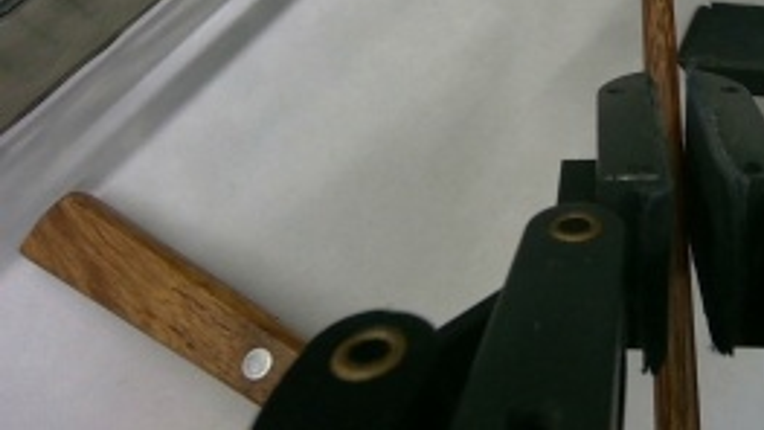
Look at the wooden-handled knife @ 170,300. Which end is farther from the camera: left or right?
Left.

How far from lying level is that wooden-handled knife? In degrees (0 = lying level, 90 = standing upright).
6 degrees.

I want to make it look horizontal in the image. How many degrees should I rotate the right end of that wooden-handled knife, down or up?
Turn it up by 33 degrees.

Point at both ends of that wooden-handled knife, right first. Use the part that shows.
284,375 and 41,215

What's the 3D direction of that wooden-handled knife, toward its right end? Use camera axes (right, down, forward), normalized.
x=0.79, y=0.51, z=-0.34

